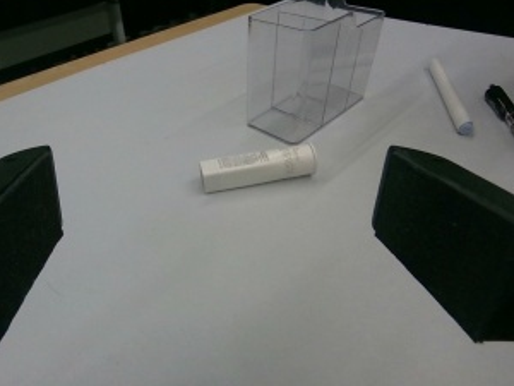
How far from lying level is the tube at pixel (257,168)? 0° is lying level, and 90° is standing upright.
3°
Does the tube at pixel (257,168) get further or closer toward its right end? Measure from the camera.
further
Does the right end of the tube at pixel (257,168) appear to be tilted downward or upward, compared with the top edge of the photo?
upward
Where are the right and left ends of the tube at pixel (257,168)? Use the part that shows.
(316,157) and (201,178)
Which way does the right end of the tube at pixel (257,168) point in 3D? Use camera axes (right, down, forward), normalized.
[0.97, -0.18, 0.18]
